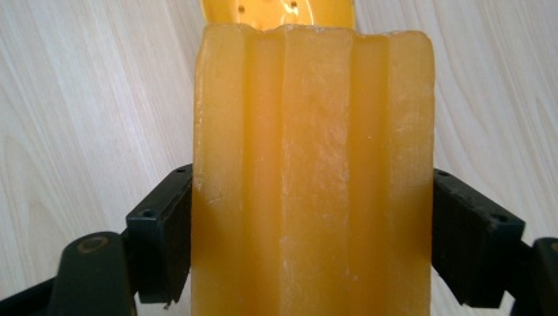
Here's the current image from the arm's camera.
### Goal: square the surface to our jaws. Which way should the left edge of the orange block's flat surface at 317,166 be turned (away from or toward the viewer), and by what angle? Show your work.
Normal (right, down, forward): [0.01, -0.01, -1.00]
Line between the fingertips: [1.00, 0.01, 0.01]
Result: 0°

